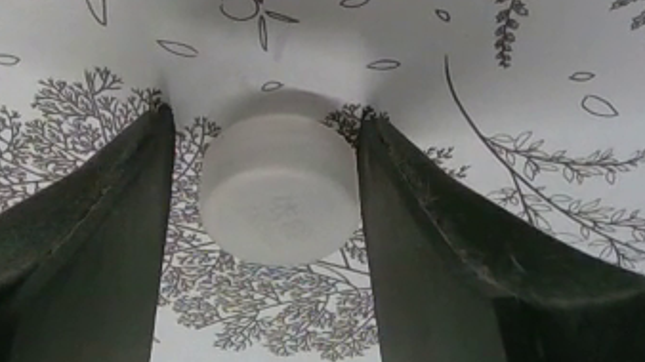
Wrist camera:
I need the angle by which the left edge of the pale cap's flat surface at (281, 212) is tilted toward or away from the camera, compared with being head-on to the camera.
6° toward the camera
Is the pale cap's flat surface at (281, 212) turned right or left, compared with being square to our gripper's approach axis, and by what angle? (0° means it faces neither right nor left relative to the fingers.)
3° right
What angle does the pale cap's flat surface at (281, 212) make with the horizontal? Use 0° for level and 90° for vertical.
5°
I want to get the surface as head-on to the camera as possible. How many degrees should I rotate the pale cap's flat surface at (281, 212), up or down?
turn it 53° up
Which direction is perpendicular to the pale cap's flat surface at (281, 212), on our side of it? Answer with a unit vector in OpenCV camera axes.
[0.10, 0.77, -0.63]
